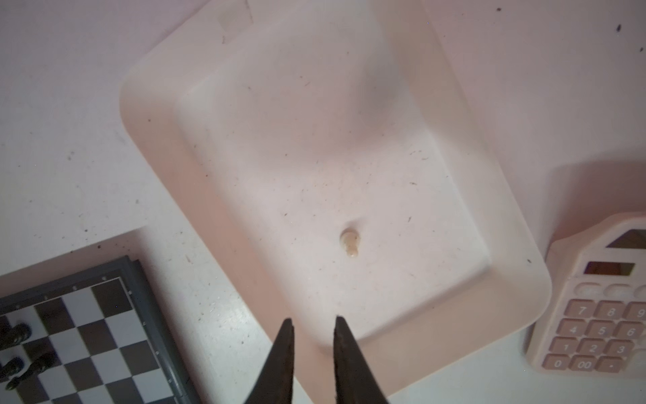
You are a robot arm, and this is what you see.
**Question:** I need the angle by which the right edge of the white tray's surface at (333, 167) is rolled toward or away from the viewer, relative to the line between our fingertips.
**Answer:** toward the viewer by 2 degrees

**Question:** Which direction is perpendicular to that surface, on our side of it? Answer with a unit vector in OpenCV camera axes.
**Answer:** (0.02, 0.18, -0.98)

